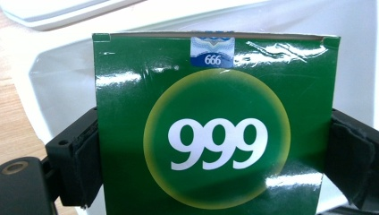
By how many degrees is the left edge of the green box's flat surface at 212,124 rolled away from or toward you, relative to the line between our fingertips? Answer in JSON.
{"direction": "toward", "degrees": 3}

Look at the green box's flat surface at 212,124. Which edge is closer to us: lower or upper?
the upper edge

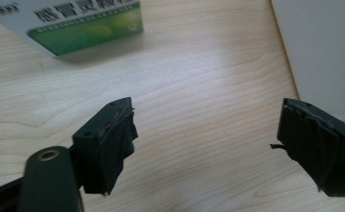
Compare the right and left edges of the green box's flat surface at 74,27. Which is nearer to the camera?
the left edge

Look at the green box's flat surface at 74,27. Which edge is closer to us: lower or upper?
the upper edge

